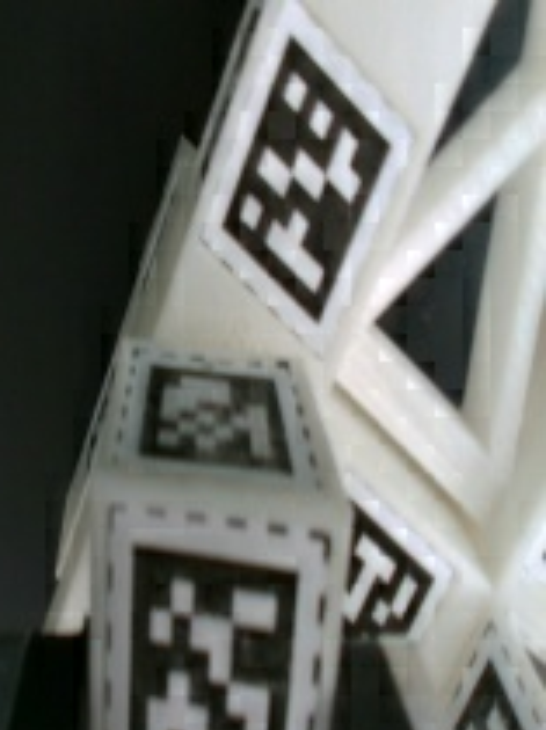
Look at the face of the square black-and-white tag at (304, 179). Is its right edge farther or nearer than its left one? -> farther
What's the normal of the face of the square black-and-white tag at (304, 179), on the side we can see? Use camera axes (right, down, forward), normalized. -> x=0.12, y=0.34, z=-0.93
